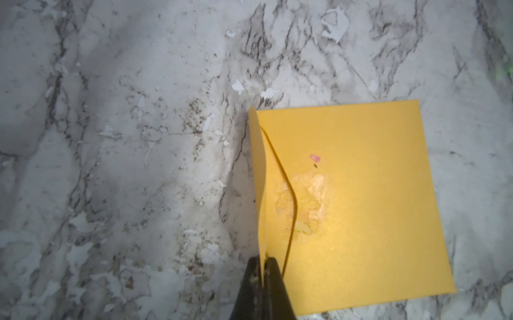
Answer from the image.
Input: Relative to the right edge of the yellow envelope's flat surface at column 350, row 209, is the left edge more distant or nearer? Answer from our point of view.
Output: Nearer
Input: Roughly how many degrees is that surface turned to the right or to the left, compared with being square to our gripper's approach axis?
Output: 7 deg to the right
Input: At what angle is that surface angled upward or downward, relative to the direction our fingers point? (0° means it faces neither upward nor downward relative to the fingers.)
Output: 35 deg upward
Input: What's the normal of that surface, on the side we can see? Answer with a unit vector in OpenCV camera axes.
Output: (0.09, -0.16, -0.98)
